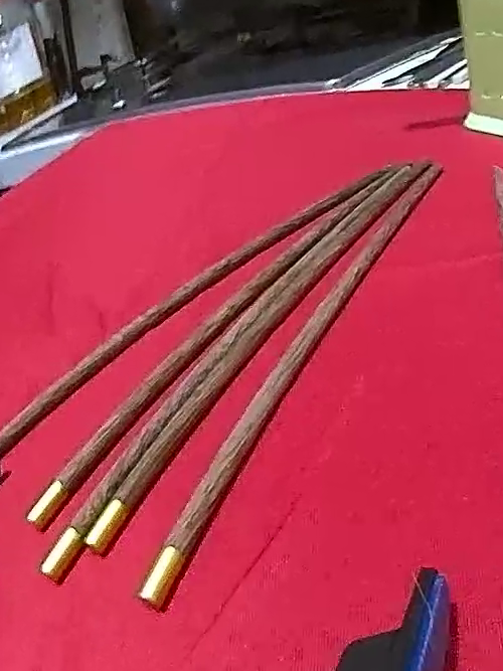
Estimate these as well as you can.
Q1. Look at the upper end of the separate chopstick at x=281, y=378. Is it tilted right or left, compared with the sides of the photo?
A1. right

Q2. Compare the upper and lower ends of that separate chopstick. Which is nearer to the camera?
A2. lower

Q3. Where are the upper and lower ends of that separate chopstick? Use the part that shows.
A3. x=439, y=167 and x=149, y=604

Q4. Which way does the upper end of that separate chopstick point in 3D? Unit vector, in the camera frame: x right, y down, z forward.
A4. x=0.49, y=-0.61, z=0.62

